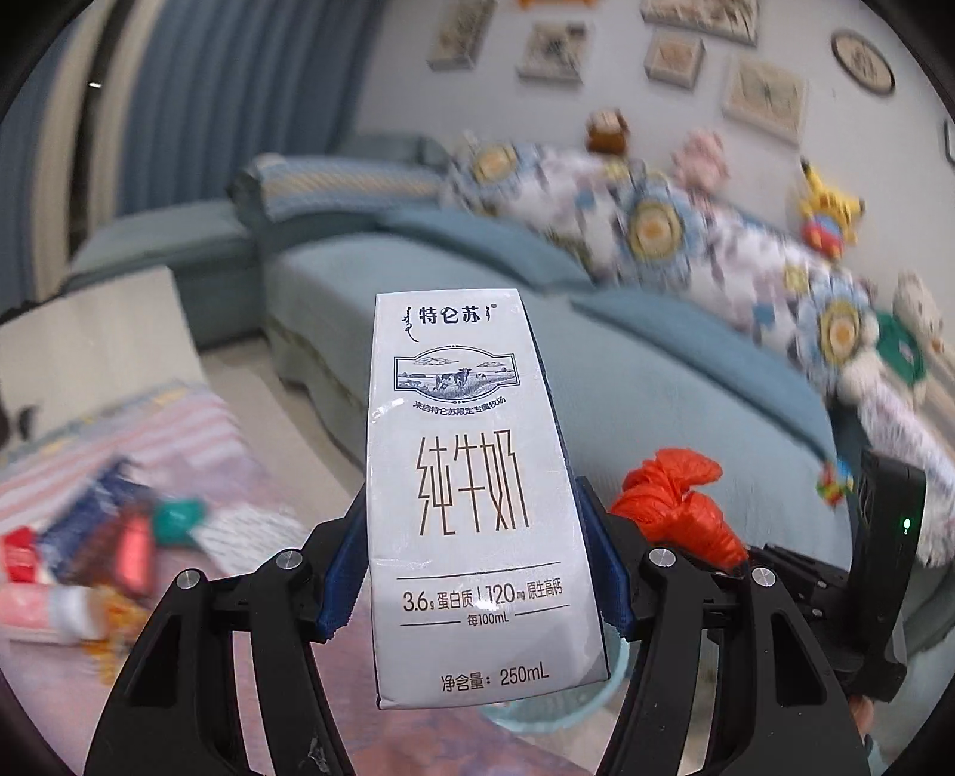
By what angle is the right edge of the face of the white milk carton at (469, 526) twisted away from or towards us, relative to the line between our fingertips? Away by 3°.
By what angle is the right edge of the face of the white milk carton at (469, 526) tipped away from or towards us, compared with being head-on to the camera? Away by 3°.
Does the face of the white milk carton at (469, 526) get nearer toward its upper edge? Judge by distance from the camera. No.
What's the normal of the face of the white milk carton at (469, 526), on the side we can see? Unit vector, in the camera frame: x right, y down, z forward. [0.07, -0.54, -0.84]
